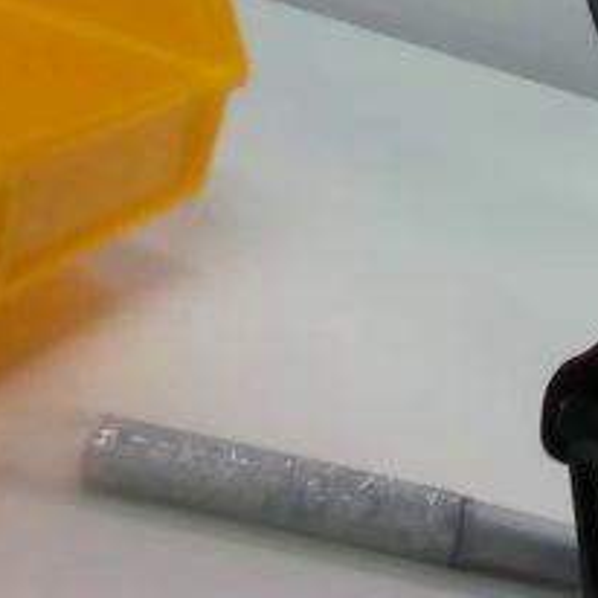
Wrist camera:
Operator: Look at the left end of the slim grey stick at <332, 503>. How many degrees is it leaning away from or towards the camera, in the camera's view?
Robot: 3° towards
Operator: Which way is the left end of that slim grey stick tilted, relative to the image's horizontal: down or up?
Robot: Up
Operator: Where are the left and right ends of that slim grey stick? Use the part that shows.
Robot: <83, 449> and <583, 559>
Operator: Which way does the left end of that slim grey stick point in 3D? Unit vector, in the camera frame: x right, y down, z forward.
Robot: (-0.98, -0.22, 0.00)
